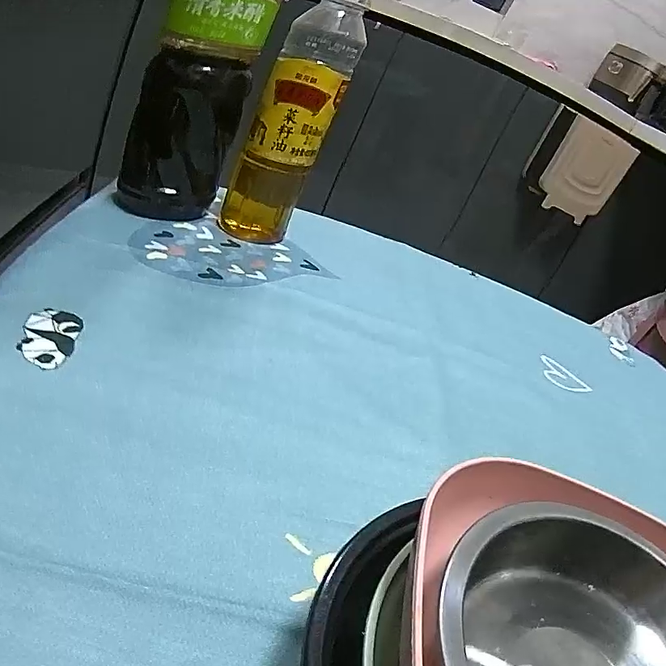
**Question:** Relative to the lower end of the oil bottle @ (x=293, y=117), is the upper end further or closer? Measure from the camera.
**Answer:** Closer

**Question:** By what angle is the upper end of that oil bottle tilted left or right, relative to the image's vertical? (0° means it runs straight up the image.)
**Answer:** 24° right

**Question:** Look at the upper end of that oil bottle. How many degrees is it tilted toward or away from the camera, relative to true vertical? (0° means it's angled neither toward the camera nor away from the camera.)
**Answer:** 0°

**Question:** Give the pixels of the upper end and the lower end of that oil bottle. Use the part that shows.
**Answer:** (x=350, y=0) and (x=243, y=240)

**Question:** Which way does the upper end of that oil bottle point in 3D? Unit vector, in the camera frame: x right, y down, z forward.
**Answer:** (0.37, -0.81, -0.46)

